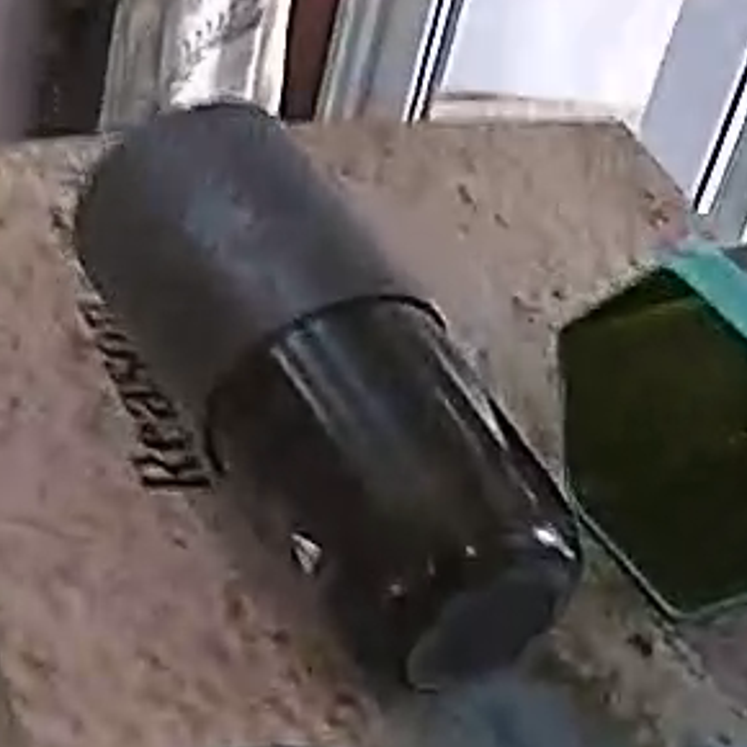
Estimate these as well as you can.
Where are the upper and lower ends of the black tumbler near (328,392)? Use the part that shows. (150,118) and (498,672)
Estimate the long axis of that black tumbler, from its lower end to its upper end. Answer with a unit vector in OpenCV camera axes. [-0.46, -0.72, 0.52]
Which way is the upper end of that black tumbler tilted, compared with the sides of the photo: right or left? left
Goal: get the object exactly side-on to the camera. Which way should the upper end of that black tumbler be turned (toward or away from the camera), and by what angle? turn it toward the camera by 33°
